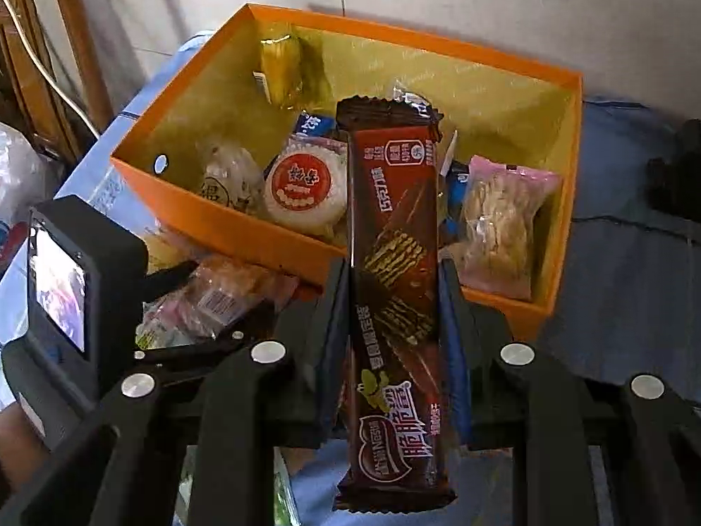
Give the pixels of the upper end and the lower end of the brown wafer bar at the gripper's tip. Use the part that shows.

(394, 97) and (391, 512)

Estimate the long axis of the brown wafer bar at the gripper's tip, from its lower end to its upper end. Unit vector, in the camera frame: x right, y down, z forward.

[0.03, -0.99, 0.11]

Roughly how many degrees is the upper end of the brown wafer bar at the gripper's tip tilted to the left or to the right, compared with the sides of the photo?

0 degrees

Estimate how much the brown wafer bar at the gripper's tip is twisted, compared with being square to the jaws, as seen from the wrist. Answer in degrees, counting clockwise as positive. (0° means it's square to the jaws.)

0

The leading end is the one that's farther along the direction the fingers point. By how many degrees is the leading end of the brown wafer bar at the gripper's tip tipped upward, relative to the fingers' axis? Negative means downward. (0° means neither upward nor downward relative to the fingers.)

55

